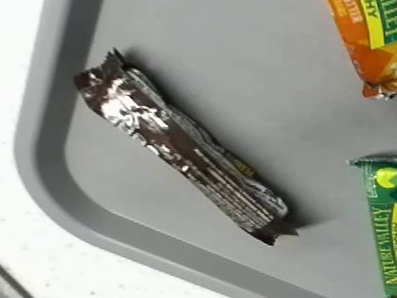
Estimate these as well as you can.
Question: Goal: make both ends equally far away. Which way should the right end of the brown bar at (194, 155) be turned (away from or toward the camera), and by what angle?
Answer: turn it toward the camera by 3°

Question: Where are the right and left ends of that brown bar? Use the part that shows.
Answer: (285, 231) and (88, 65)

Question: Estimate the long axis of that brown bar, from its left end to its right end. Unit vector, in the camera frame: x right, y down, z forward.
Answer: x=0.72, y=0.69, z=0.05

